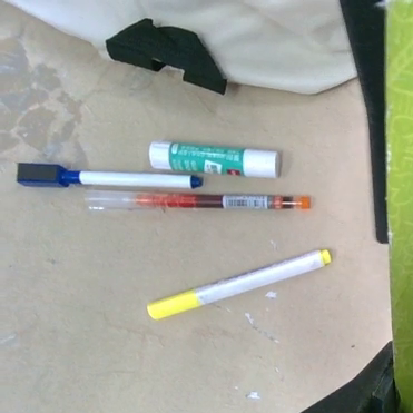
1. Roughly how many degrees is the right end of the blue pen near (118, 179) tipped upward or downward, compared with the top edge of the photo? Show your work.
Ends: right (202, 182); left (16, 174)
Result: 2 degrees down
